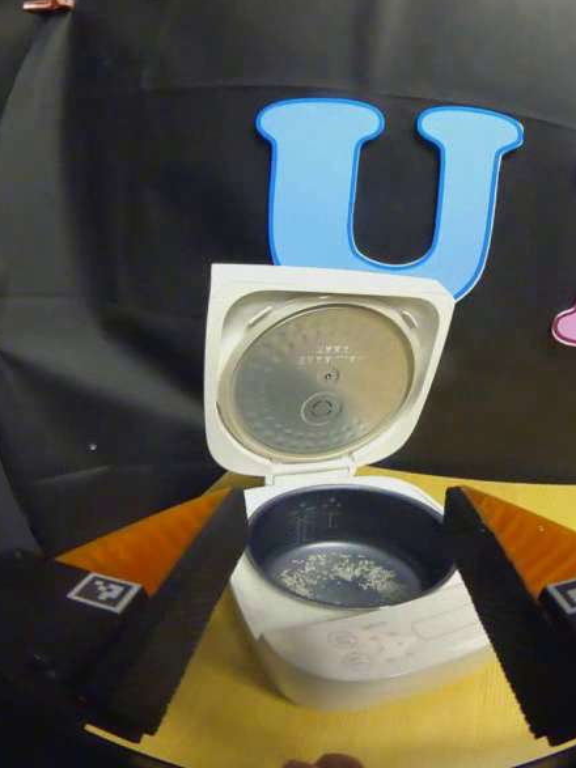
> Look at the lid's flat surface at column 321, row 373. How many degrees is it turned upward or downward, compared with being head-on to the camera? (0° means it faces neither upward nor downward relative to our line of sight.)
Down by 35°
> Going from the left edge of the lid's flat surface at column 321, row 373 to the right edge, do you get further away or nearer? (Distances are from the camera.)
Further away
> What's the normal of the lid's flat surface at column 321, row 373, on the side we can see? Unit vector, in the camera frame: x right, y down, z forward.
x=0.27, y=0.56, z=-0.79
